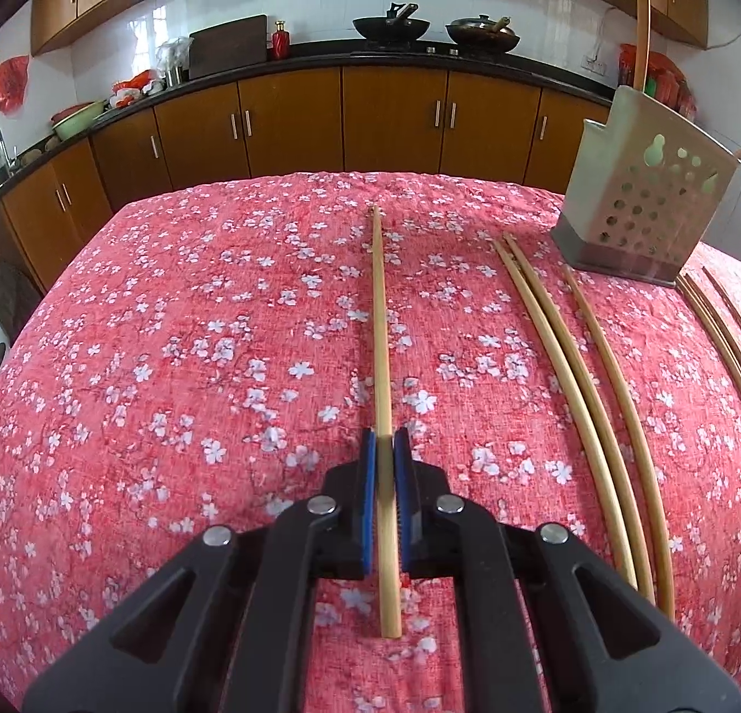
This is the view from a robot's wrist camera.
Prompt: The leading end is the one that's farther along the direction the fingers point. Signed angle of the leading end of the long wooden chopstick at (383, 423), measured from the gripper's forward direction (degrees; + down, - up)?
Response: -36

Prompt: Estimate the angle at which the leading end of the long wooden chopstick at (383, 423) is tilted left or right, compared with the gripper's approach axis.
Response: Left by 2 degrees.

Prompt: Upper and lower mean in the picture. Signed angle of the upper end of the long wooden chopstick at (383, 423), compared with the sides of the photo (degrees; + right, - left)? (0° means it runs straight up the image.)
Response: -2

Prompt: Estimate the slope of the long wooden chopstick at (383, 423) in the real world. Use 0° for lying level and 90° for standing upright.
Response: 0 degrees.

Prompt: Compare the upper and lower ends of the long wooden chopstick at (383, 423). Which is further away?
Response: Upper.

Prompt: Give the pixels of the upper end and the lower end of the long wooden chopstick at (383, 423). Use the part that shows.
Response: (376, 205) and (392, 638)

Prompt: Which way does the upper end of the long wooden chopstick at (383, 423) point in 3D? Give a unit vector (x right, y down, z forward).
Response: x=-0.01, y=-0.78, z=0.63

